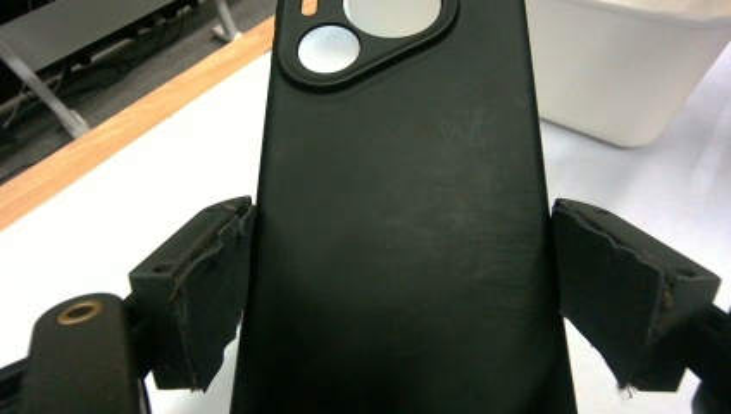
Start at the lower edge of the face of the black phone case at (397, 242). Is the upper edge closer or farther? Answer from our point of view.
Farther.
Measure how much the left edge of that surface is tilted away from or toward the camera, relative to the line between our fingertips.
Toward by 1 deg.
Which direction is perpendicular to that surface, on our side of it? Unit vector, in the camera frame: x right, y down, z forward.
(0.03, -0.28, -0.96)
